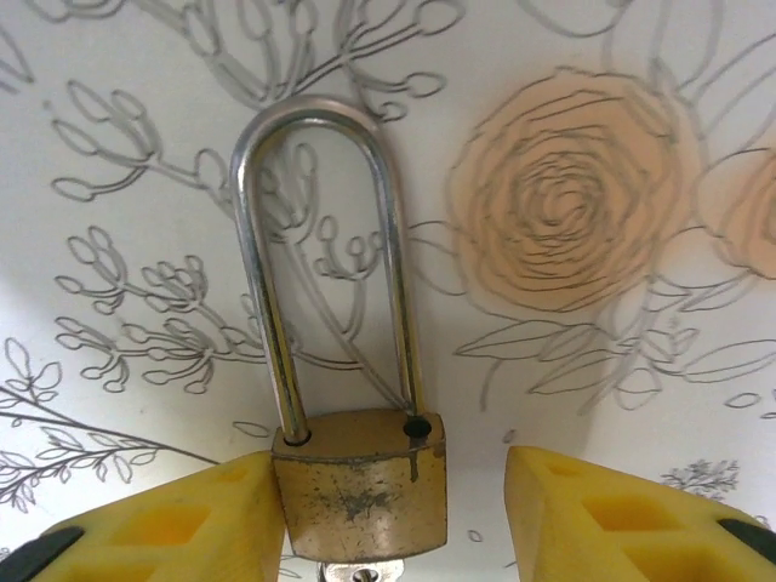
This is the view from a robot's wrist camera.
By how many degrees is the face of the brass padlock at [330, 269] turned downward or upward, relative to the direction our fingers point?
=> 1 degree down.
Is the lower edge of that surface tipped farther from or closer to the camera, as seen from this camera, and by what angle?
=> 24 degrees farther.
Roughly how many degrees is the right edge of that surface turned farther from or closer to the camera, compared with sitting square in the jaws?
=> 4 degrees farther.
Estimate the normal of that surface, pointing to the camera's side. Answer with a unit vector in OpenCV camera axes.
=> x=0.06, y=0.44, z=-0.90
